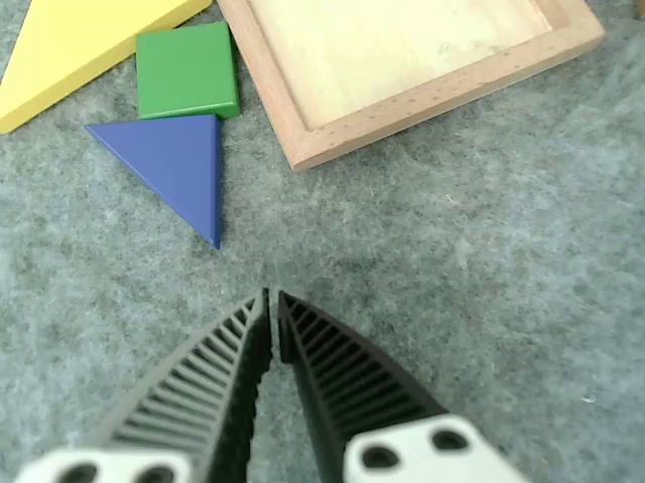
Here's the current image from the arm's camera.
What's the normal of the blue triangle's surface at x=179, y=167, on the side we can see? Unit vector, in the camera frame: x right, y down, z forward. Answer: [-0.07, -0.20, -0.98]
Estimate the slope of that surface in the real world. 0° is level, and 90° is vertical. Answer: 1 degree
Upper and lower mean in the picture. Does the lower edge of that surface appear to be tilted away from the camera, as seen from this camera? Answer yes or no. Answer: no
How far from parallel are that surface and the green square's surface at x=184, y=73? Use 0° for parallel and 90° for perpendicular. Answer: 2 degrees
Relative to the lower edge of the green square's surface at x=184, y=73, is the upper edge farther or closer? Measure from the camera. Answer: farther
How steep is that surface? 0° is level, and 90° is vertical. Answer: 2 degrees
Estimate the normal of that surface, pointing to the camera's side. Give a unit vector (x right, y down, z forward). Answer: [-0.07, -0.24, -0.97]
